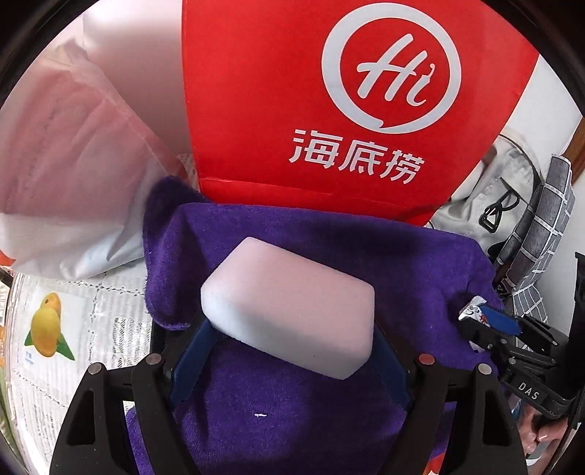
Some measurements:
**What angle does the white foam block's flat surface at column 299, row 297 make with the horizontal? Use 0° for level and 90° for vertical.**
23°

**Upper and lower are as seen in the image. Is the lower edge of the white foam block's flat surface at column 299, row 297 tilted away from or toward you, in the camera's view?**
toward

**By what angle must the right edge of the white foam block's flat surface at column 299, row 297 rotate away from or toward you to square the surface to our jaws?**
turn it toward me by 11°

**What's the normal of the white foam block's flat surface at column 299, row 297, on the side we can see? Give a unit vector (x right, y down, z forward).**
x=0.22, y=-0.79, z=-0.57

